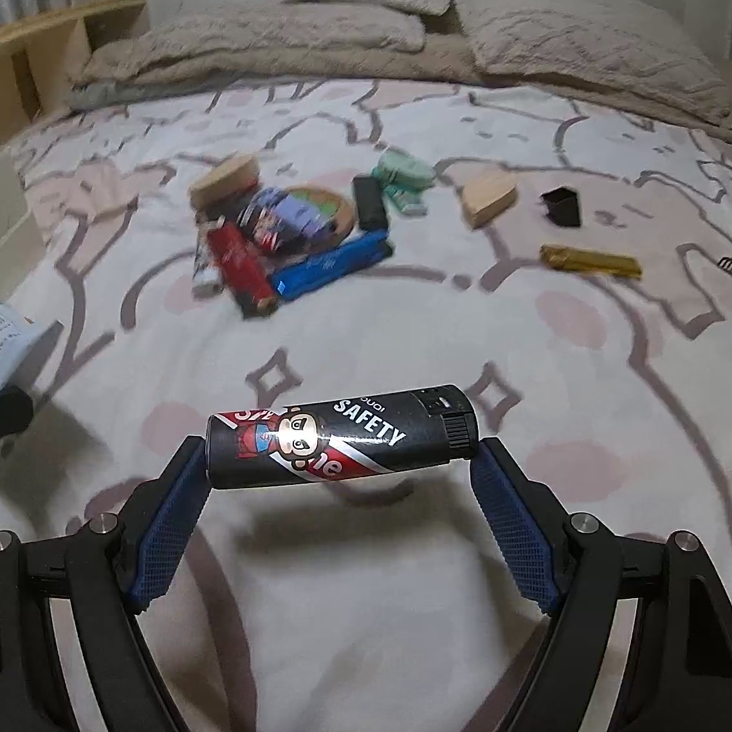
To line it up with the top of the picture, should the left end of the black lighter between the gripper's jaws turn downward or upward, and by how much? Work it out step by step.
Ends: left (203,458); right (476,417)
Result: Turn it upward by 9 degrees
